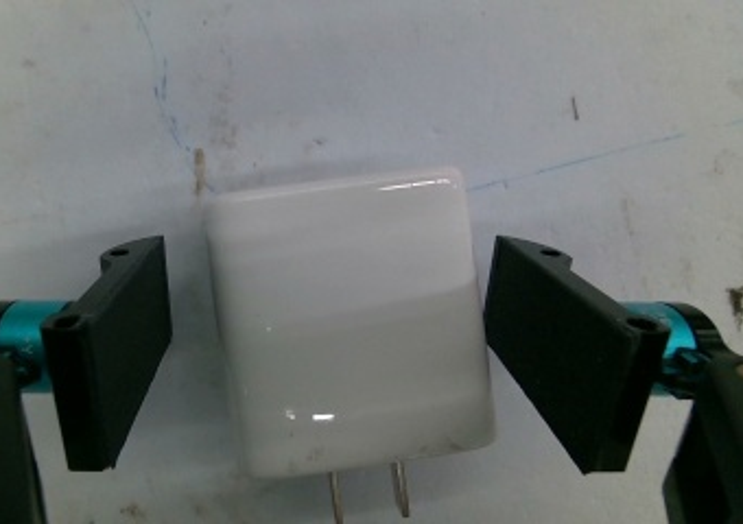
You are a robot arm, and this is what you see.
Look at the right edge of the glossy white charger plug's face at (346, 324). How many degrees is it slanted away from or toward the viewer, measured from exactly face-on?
8° away from the viewer
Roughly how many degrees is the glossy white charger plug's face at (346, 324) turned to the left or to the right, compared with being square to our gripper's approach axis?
1° to the right
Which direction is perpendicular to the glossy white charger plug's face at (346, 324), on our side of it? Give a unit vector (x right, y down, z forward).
(0.19, -0.03, -0.98)
